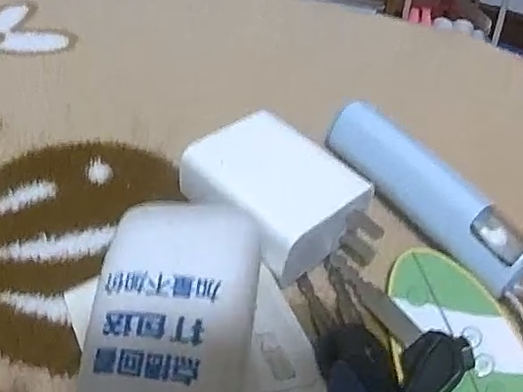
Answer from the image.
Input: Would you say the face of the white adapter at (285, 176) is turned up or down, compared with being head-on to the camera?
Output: up
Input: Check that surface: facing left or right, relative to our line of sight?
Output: right
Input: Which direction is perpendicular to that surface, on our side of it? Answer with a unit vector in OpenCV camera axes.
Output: x=0.09, y=-0.69, z=-0.71
